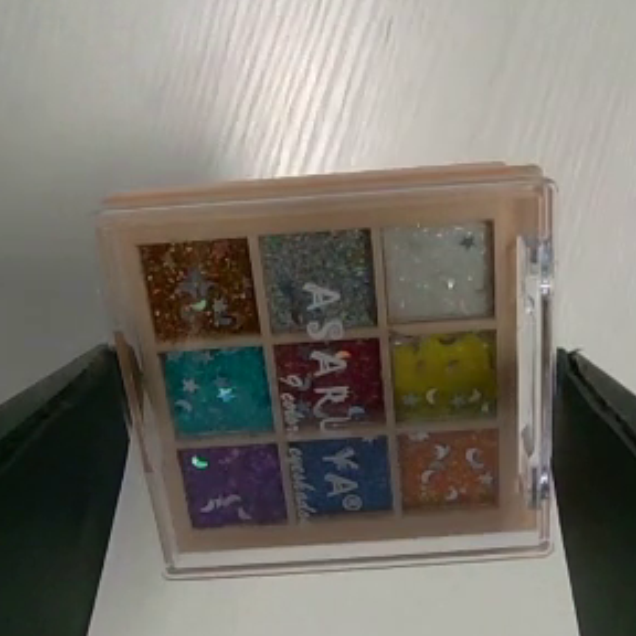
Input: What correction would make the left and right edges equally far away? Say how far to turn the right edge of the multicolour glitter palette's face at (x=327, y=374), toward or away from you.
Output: turn it 1° away from me
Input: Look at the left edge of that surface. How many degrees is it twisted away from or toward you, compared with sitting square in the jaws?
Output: 2° toward
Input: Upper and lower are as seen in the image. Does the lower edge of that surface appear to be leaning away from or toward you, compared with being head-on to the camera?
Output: away
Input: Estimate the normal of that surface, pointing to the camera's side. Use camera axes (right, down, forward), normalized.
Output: (-0.03, 0.37, -0.93)
